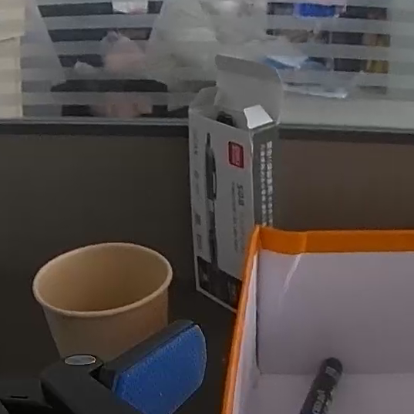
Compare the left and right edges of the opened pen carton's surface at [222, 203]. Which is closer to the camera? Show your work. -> Normal (right, down, forward): x=-0.81, y=0.27, z=-0.53
Result: The right edge
